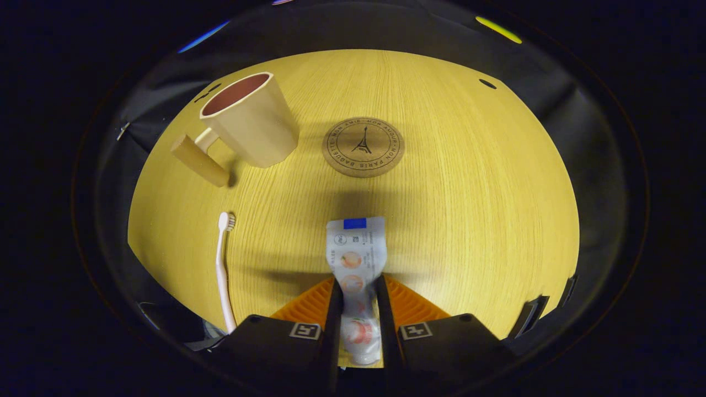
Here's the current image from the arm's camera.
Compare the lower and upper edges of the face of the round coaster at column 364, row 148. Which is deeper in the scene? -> The upper edge.
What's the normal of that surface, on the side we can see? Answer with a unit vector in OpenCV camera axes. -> (-0.04, -0.32, -0.95)
